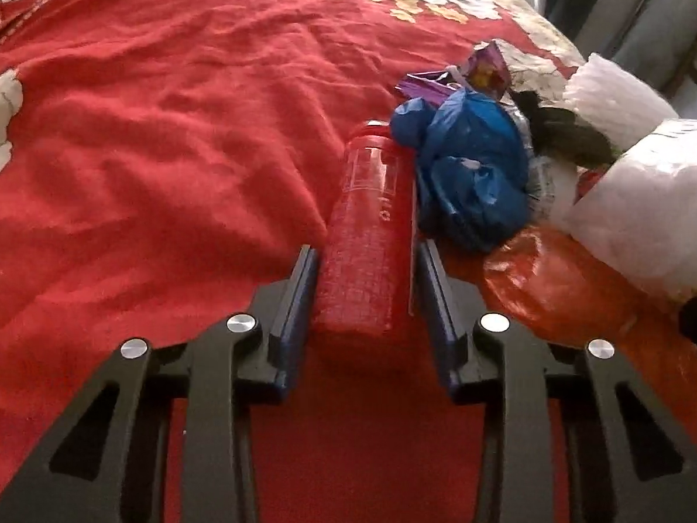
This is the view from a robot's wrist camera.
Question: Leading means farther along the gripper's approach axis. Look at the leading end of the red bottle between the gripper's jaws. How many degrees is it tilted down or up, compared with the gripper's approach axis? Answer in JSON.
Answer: {"direction": "up", "degrees": 28}

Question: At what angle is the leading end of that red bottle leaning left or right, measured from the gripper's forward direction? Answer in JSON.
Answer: {"direction": "right", "degrees": 7}

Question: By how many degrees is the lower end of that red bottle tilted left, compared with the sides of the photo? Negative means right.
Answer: 7

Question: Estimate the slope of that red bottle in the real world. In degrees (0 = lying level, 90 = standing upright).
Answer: 5°

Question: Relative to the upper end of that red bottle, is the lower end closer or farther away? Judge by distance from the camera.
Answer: Closer

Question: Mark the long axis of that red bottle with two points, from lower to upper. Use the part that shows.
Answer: x=355, y=369 and x=384, y=121

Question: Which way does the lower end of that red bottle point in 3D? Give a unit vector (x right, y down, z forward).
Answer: x=-0.13, y=0.84, z=-0.53

